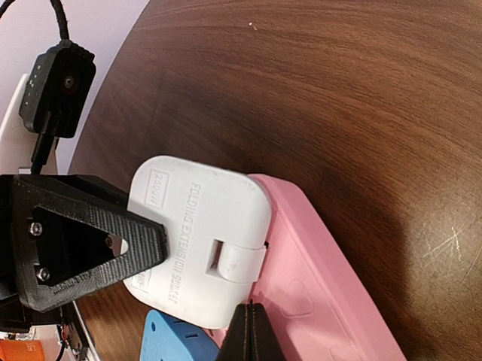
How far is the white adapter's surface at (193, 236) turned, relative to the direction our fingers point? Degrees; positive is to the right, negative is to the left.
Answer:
-7
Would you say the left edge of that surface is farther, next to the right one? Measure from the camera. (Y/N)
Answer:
Y
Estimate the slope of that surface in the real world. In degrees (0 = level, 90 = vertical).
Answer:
29°.
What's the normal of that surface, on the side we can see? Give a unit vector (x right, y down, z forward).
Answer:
x=-0.14, y=-0.02, z=-0.99
